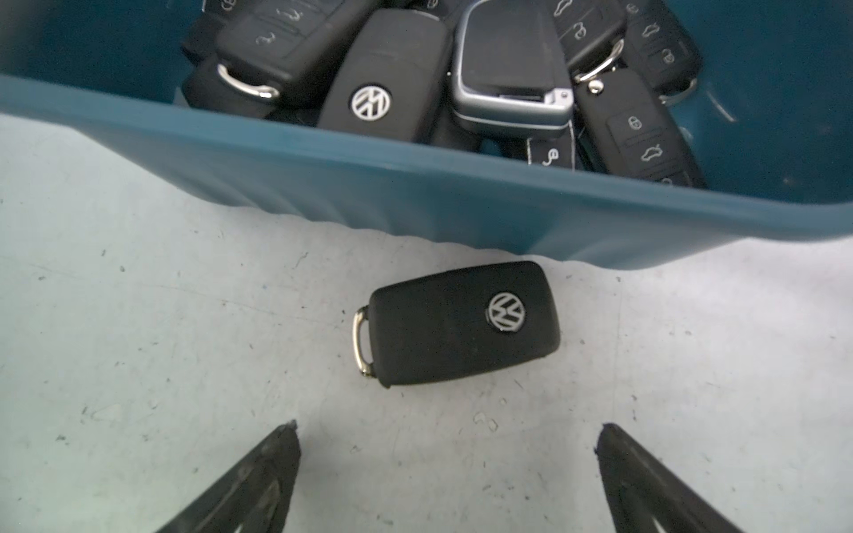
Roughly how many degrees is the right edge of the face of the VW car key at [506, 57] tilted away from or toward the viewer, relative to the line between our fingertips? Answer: 0°.
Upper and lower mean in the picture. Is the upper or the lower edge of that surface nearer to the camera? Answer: Lower.
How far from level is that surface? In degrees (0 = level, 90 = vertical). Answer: 2°.
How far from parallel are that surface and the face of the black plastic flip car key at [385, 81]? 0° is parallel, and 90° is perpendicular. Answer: 2°.
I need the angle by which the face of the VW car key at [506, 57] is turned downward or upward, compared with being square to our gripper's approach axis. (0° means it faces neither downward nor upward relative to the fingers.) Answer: 42° up.
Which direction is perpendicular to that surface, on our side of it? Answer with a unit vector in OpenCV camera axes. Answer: (-0.02, -0.26, -0.96)
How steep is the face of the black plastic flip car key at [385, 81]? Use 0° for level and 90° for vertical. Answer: 1°.
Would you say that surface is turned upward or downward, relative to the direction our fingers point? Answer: Up.
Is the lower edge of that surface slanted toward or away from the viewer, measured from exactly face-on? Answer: Toward.
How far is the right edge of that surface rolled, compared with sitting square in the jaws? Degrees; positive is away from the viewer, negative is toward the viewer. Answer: 2
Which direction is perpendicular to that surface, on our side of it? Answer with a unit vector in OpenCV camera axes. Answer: (0.02, -0.28, -0.96)
